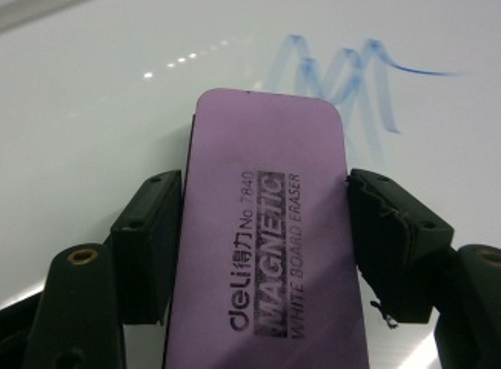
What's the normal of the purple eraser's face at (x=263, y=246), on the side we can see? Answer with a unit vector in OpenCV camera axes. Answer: [0.11, -0.43, -0.90]
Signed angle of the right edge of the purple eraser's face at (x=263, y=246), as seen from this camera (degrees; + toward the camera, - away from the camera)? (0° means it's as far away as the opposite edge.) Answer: -9
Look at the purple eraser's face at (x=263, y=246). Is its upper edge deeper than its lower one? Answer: yes
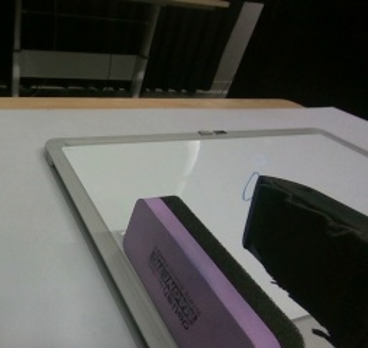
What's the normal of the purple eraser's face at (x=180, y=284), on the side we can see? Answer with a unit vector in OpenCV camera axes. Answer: [-0.77, -0.01, -0.64]
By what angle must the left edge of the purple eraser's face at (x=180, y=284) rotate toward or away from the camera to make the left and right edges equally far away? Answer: turn it 53° toward the camera
